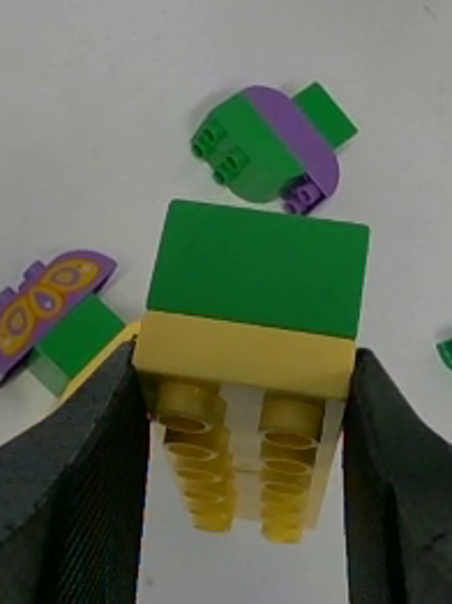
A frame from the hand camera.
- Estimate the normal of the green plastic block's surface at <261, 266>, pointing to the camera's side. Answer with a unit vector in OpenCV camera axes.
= x=-0.04, y=-0.43, z=-0.90
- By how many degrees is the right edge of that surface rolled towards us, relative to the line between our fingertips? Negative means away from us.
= -1
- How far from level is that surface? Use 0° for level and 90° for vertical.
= 22 degrees
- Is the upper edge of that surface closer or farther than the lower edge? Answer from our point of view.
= Farther
